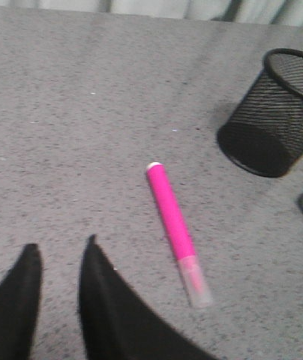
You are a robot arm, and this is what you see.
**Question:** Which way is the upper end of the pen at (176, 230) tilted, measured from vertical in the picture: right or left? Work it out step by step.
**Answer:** Ends: upper (152, 162); lower (202, 307)
Result: Left

